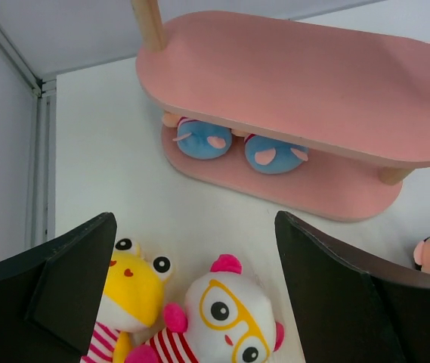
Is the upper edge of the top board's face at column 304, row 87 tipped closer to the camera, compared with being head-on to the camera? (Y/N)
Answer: N
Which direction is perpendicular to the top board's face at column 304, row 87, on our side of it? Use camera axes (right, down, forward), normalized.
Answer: [-0.03, -0.45, -0.89]
